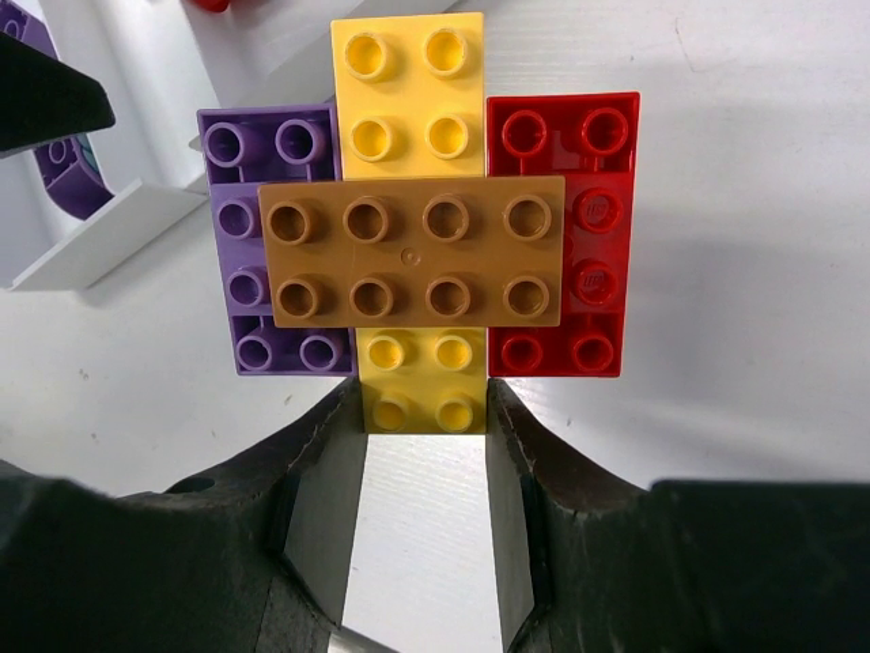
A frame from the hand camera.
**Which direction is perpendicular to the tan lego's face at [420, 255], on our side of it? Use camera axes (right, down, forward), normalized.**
(-0.10, 0.27, -0.96)

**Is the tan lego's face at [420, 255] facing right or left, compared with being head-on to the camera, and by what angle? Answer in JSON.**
{"direction": "left", "degrees": 7}

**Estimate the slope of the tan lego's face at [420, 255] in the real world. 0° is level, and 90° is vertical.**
20°.

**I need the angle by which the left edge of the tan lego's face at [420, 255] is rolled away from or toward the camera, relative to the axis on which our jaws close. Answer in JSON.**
{"direction": "away", "degrees": 4}

